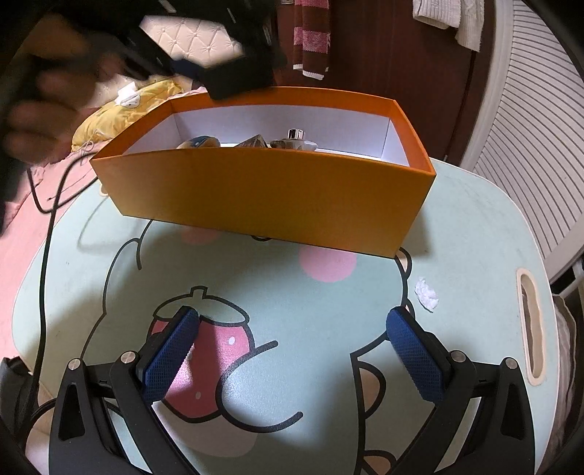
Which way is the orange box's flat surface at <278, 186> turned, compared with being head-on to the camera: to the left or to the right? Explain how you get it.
Normal (right, down, forward): [-0.21, 0.77, -0.60]
Result: Left.

